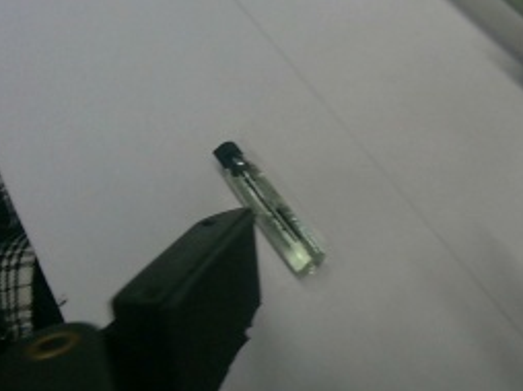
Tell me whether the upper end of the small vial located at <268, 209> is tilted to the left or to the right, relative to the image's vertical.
left

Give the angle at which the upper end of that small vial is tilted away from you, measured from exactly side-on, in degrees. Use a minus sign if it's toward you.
25

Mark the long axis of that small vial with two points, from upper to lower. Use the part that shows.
<220, 144> and <314, 270>

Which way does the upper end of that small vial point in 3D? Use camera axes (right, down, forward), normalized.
[-0.52, -0.73, 0.44]

